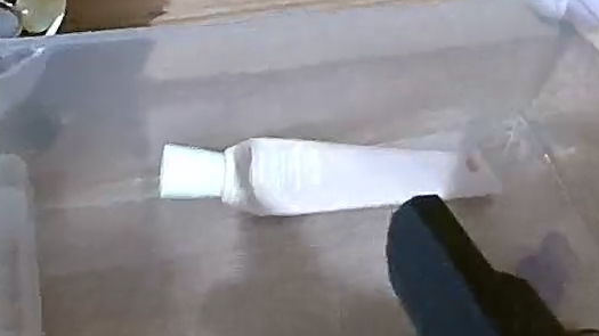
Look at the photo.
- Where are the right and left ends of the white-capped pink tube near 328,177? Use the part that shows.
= 498,173 and 158,175
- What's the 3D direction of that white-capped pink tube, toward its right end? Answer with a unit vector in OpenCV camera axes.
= (0.96, 0.01, 0.28)
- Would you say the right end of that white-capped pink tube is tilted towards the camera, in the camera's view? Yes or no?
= No.
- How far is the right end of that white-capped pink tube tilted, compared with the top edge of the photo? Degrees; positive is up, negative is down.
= 0
